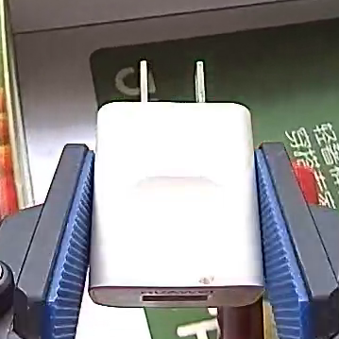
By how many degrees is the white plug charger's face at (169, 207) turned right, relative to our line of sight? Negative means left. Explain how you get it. Normal (right, down, forward): (0.00, -0.39, -0.92)
Result: 0
